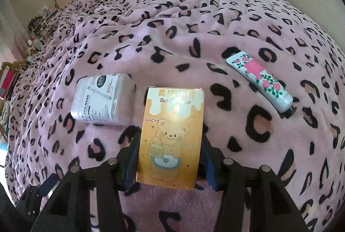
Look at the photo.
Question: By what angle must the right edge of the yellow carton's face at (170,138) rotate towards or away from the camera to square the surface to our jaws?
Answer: turn it 6° away from the camera

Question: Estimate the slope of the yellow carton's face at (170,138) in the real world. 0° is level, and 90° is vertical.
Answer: 14°

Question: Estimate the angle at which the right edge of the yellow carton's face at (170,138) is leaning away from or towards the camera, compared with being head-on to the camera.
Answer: 6° towards the camera

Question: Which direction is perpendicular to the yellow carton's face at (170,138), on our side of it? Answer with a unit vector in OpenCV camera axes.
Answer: [-0.08, -0.16, -0.98]

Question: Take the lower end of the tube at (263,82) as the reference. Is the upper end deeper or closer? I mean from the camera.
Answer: deeper

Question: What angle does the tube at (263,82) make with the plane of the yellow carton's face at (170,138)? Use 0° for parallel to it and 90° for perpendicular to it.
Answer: 20°

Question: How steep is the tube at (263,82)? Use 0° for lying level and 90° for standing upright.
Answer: 5°

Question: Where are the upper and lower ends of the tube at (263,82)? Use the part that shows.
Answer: (231,52) and (291,115)

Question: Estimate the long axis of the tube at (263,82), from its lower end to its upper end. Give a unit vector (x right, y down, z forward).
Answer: [-0.38, -0.78, 0.50]

